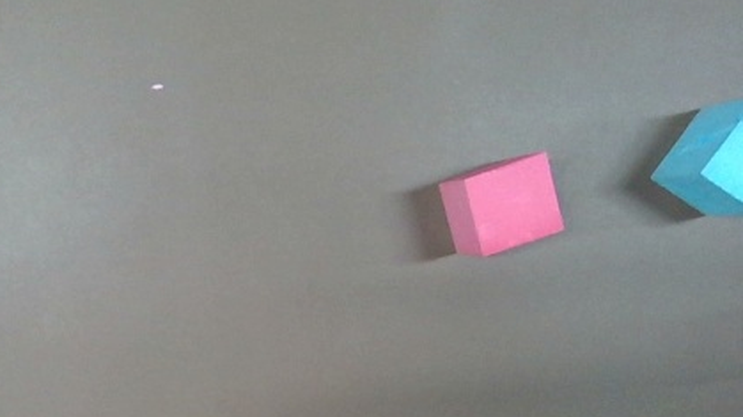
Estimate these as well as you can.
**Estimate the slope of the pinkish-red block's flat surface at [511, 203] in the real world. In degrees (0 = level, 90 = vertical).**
1 deg

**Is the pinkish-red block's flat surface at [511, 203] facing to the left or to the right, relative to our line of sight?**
to the right

